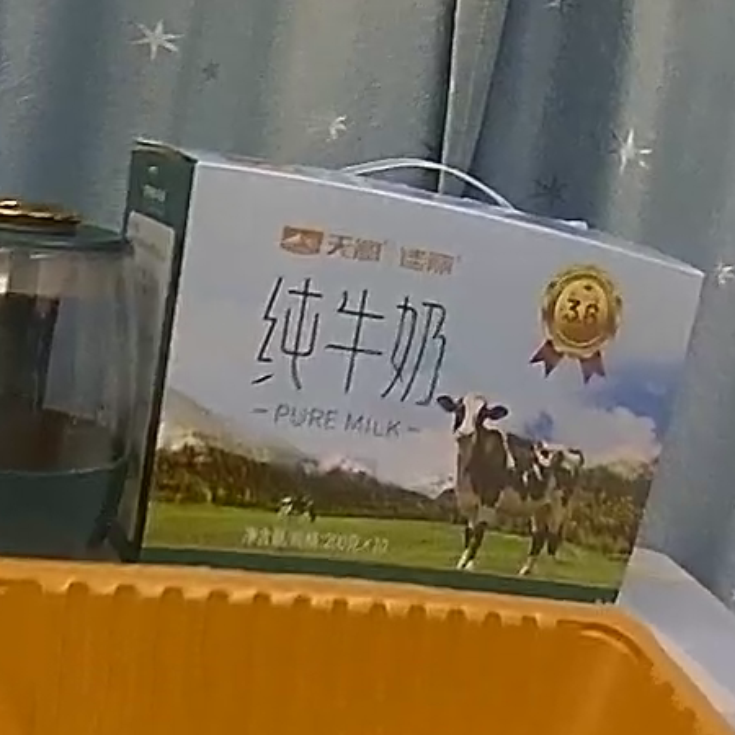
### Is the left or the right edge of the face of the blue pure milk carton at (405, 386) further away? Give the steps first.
Normal (right, down, forward): x=0.37, y=0.22, z=-0.90
Result: The right edge

